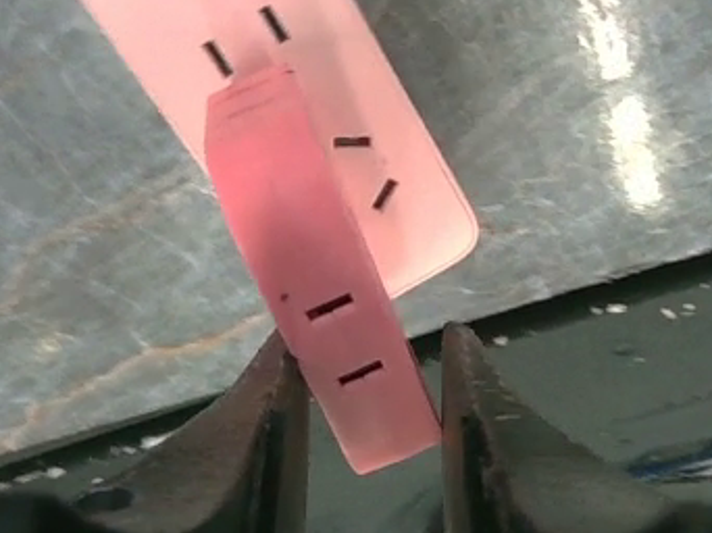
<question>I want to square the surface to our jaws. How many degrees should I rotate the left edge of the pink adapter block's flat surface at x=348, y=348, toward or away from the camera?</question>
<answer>Turn it 9° away from the camera</answer>
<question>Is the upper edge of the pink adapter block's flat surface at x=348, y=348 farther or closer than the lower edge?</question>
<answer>Closer</answer>
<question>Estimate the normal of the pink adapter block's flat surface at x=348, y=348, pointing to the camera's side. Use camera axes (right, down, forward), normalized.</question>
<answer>x=0.13, y=0.41, z=-0.90</answer>
